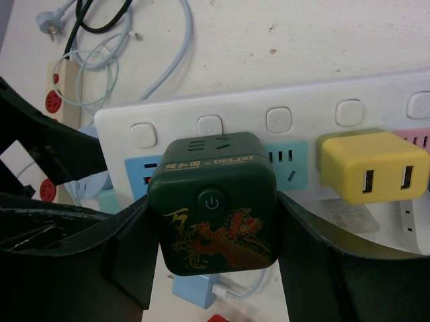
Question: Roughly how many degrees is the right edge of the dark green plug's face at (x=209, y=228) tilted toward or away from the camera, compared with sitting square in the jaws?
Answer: 0°.

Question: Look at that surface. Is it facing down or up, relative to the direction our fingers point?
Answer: Up.

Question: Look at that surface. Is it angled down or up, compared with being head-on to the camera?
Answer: Down.

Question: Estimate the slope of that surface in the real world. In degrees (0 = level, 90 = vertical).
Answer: 33°.

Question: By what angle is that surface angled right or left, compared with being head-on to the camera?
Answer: Left by 3°.

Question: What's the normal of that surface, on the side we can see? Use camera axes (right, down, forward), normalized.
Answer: (-0.03, 0.29, -0.96)

